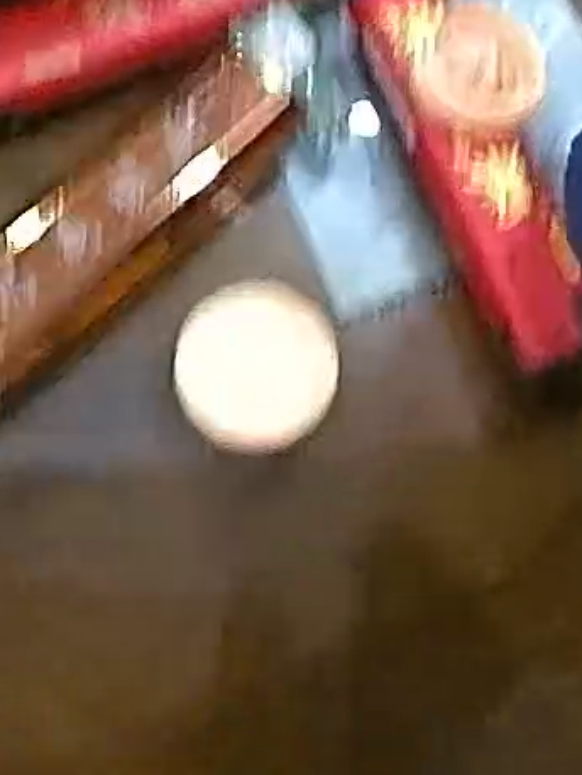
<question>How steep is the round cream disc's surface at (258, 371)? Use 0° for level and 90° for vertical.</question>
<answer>4 degrees</answer>
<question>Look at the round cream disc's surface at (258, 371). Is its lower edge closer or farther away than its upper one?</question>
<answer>Closer</answer>
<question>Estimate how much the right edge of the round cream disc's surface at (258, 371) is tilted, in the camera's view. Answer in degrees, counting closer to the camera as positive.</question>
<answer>-5</answer>
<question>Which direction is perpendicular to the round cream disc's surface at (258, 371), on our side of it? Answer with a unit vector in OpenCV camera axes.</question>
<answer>(0.10, -0.31, -0.95)</answer>
